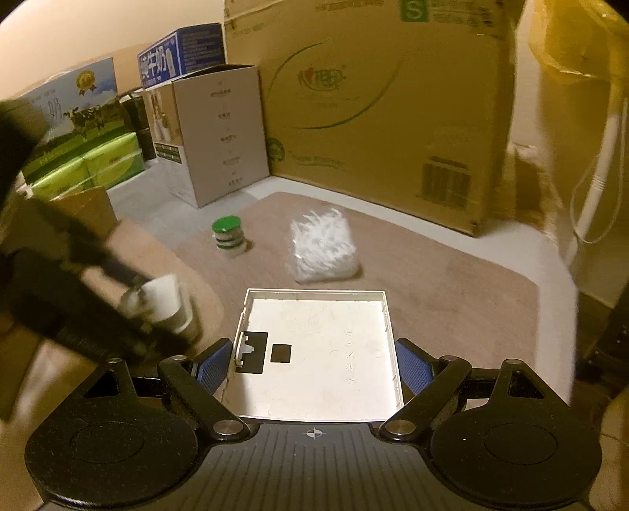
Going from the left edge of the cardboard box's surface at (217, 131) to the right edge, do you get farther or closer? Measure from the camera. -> farther
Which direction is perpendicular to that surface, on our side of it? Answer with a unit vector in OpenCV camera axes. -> [0.73, 0.38, -0.57]
